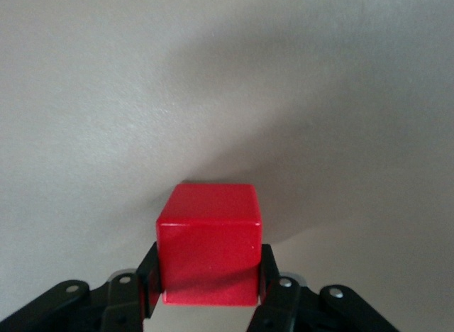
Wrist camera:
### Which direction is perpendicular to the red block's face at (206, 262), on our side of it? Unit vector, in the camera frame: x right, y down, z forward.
(-0.02, 0.24, -0.97)

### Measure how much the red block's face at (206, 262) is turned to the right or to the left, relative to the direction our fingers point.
Left by 1 degree.

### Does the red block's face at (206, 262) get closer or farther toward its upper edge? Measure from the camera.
Closer.

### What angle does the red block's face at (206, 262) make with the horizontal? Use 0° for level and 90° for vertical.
1 degree.

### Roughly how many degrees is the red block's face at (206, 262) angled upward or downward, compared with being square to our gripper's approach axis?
Down by 9 degrees.

